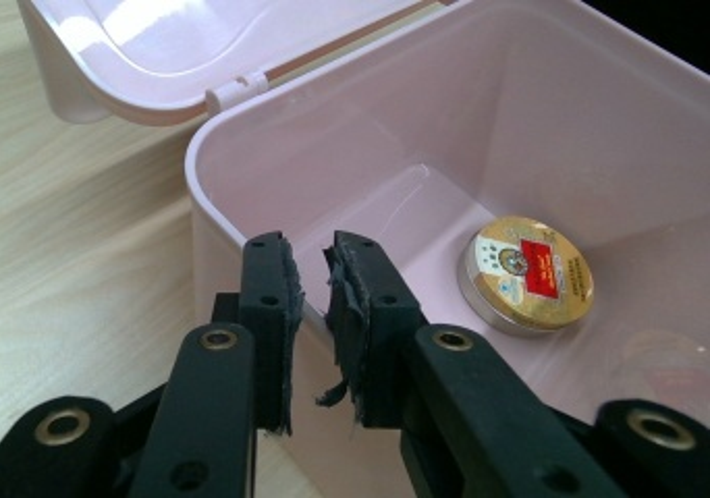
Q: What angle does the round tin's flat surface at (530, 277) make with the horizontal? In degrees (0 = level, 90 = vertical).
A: 3 deg
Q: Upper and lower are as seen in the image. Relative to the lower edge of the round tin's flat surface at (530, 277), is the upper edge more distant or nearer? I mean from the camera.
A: more distant
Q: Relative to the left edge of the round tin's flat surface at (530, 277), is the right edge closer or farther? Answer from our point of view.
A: farther
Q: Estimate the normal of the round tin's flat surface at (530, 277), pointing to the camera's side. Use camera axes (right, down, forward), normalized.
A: x=0.25, y=-0.50, z=-0.83
